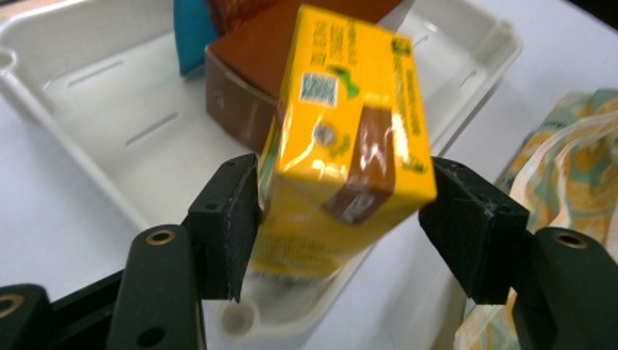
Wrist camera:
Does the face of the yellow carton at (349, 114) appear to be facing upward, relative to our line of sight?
yes
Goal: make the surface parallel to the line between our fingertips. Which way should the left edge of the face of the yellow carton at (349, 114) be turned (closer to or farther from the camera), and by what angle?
turn it 13 deg farther from the camera
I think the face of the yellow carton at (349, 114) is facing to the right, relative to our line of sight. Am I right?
yes
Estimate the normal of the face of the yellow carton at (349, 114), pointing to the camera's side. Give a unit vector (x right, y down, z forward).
x=0.22, y=-0.46, z=-0.86
